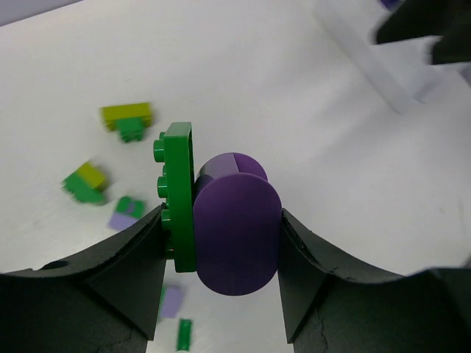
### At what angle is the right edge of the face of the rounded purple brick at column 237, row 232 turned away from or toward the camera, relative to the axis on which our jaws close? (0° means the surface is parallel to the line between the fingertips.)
Away from the camera by 6 deg.

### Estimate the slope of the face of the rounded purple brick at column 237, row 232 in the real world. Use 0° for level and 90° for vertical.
33 deg.

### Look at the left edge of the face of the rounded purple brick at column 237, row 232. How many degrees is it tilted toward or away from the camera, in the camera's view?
Toward the camera by 7 deg.

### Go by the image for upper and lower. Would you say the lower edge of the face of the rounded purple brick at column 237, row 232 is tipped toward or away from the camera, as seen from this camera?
Away from the camera.

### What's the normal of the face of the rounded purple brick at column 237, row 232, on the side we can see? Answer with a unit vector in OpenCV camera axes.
[0.10, 0.30, -0.95]

